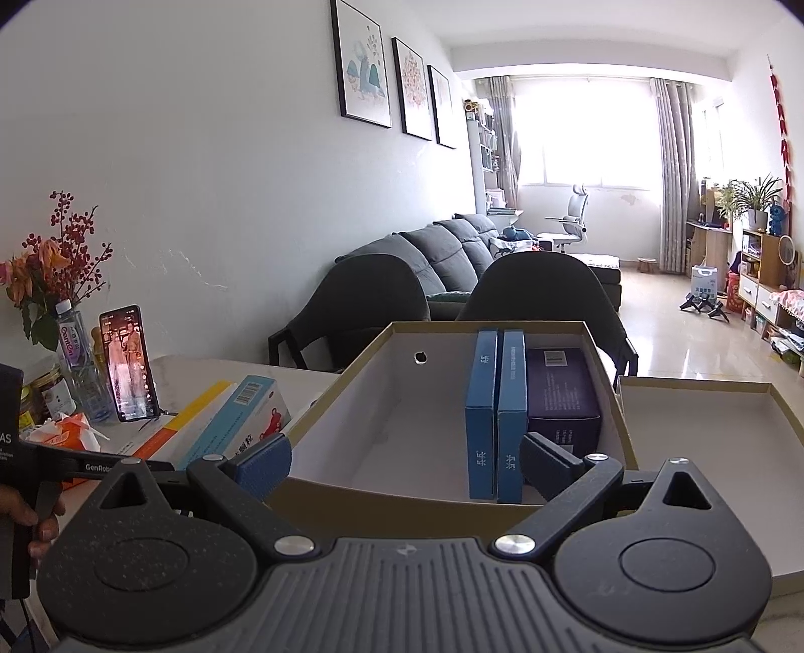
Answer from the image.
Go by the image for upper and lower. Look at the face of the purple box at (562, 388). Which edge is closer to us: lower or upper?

the lower edge

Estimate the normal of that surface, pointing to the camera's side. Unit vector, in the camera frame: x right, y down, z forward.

(-0.13, -0.93, -0.35)

